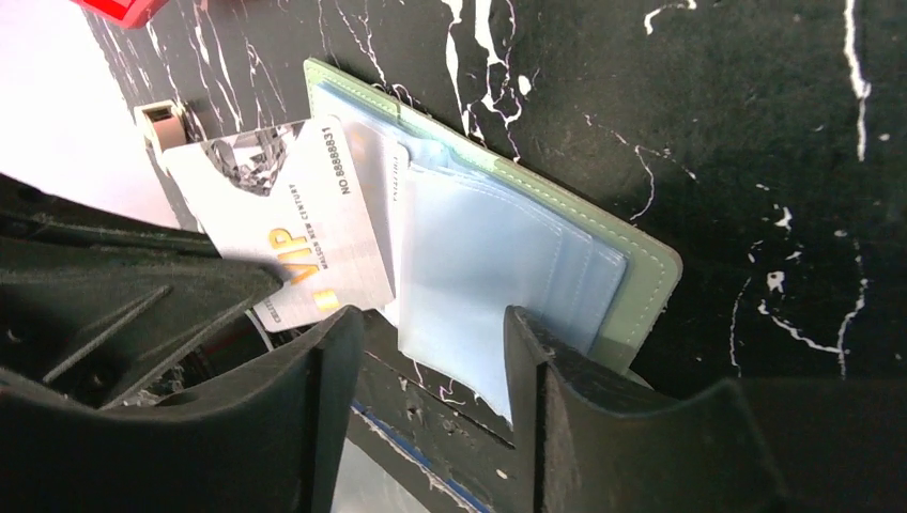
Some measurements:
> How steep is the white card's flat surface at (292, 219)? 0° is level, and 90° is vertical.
60°
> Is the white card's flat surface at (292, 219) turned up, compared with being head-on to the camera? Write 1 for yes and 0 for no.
0
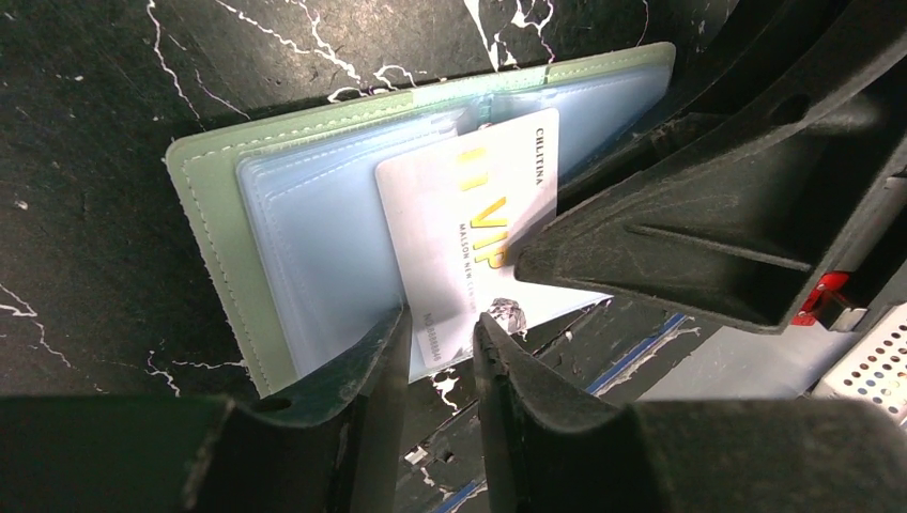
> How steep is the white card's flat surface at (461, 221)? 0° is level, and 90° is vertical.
6°
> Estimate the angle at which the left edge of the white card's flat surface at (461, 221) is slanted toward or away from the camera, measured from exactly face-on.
toward by 28°
